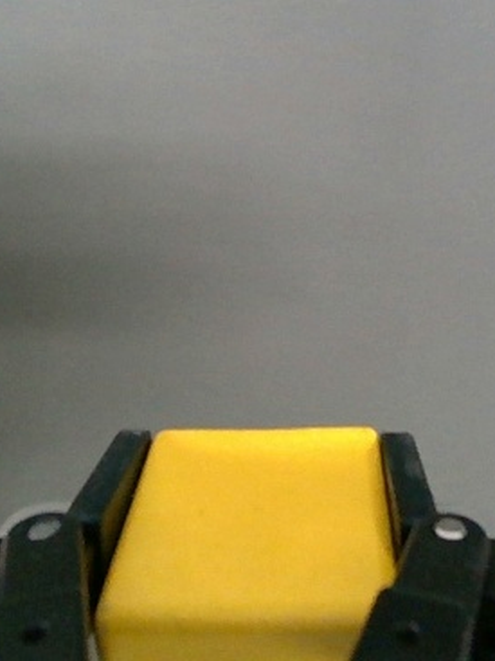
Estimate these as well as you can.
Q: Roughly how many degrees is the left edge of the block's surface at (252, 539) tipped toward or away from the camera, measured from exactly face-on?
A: 4 degrees away from the camera.
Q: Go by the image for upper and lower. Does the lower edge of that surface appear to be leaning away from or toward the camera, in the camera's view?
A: Toward the camera.
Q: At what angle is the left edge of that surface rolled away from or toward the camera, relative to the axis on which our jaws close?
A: 0 degrees.
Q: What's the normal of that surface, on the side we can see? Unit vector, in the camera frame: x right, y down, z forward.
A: x=-0.05, y=-0.87, z=-0.50
